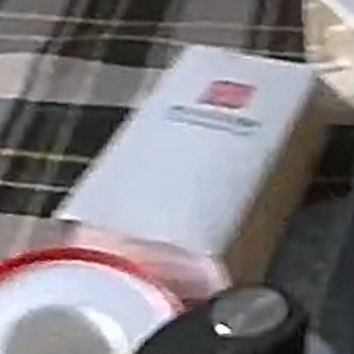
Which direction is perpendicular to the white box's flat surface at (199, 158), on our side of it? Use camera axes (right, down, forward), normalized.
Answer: x=-0.10, y=-0.74, z=-0.67
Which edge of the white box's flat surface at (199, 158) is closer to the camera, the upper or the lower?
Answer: The lower edge.
